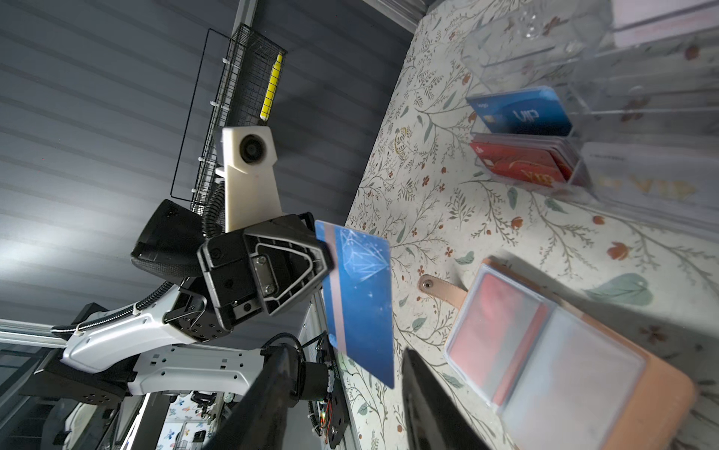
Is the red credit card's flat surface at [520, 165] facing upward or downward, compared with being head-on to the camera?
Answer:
Down
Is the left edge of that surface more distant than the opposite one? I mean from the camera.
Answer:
Yes
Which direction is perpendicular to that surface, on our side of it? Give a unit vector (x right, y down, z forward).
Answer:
x=-0.66, y=0.75, z=0.08
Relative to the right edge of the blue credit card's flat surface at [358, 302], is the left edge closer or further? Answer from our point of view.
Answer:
Further
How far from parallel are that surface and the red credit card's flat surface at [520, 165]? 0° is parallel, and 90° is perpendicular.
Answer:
55°
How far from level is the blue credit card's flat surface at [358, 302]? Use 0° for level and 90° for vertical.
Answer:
39°
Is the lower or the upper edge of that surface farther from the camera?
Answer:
Lower
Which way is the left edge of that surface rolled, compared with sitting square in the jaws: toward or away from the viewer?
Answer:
Away
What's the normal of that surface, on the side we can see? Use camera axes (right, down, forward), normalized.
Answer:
x=-0.65, y=0.26, z=-0.71
